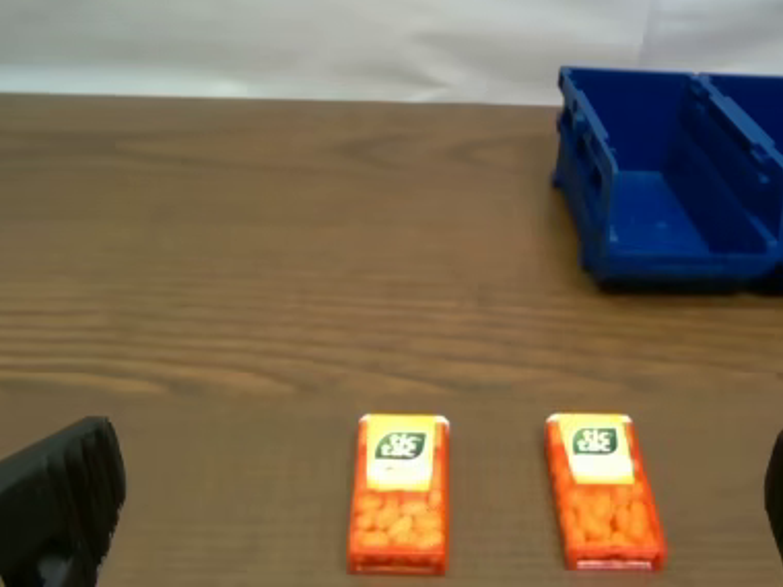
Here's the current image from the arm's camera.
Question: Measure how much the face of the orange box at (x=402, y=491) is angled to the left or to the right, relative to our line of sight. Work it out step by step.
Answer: Normal (right, down, forward): x=-0.02, y=-0.75, z=-0.66
Result: To the left by 1°

